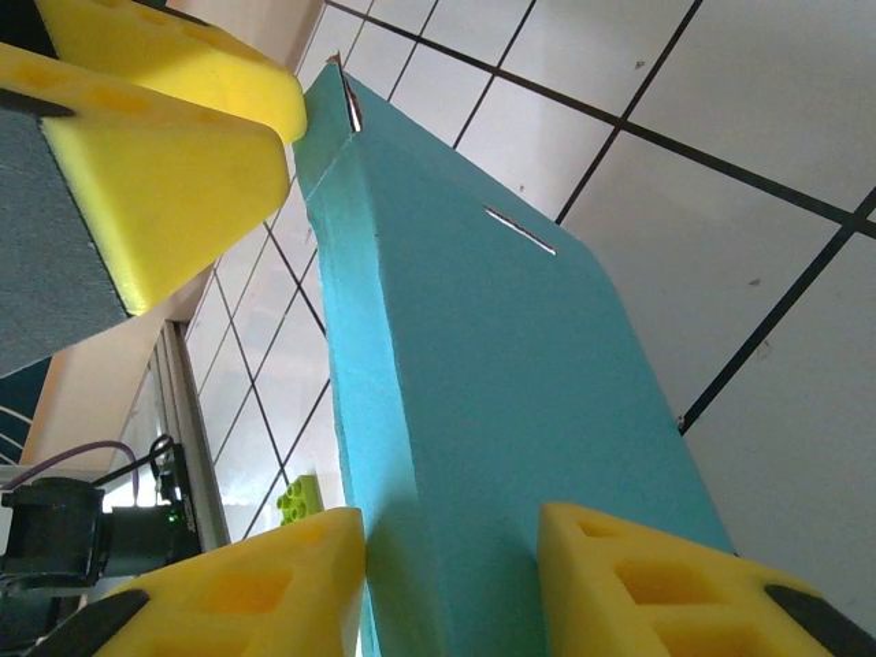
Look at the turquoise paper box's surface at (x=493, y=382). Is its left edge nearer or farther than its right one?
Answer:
Nearer.
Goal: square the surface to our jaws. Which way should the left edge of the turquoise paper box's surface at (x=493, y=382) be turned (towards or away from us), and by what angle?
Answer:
Turn it away from us by 45°.
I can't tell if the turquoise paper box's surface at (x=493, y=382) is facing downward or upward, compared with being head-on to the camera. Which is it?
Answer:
Up.
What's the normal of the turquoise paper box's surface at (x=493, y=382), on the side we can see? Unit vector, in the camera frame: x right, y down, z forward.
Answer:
[0.69, -0.49, -0.54]
